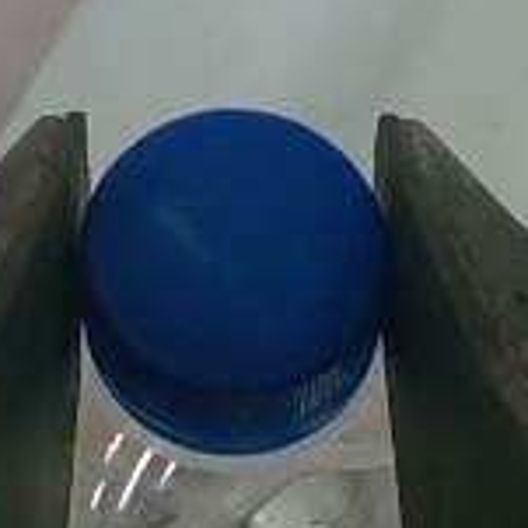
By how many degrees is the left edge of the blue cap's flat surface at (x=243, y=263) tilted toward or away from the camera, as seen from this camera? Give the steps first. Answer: Normal (right, down, forward): [0.04, -0.32, -0.95]
Result: 2 degrees toward
